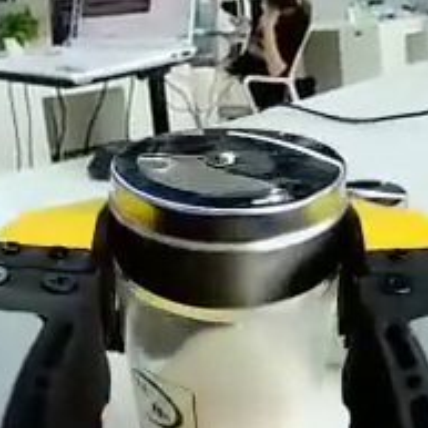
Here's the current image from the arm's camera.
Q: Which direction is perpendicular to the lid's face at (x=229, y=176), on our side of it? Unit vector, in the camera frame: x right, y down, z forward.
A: x=0.00, y=-0.87, z=-0.49
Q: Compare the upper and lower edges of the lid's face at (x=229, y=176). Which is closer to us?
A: Lower
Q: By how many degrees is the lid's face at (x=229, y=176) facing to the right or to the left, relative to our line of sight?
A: Right by 2°
